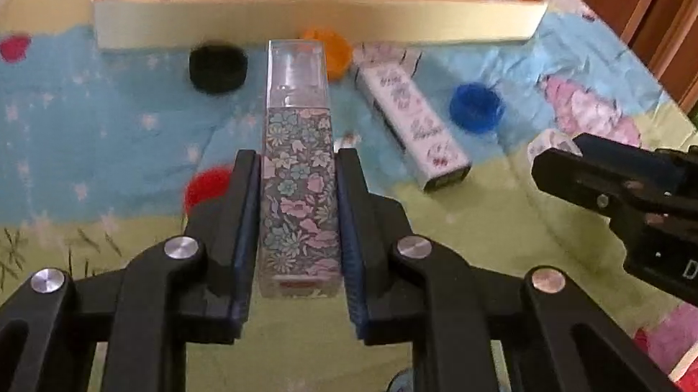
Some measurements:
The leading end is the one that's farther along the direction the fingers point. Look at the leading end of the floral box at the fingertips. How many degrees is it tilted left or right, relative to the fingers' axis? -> 1 degree left.
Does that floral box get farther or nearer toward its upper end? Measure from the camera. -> Farther.
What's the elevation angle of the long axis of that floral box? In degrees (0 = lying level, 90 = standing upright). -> 5 degrees.
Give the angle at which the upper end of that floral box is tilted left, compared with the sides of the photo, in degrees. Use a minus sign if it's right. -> 2
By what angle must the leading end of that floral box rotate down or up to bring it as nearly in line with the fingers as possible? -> Turn it 29 degrees down.
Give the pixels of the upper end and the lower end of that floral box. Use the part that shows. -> (296, 40) and (302, 297)
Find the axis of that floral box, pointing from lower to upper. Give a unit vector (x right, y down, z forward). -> x=-0.09, y=-0.90, z=0.44
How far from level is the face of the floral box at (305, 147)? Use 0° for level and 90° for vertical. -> 9 degrees.
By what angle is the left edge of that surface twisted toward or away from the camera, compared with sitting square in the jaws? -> 0 degrees.
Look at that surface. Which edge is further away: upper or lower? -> The upper edge.
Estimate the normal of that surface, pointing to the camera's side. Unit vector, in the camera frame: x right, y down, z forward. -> x=0.10, y=-0.46, z=-0.88
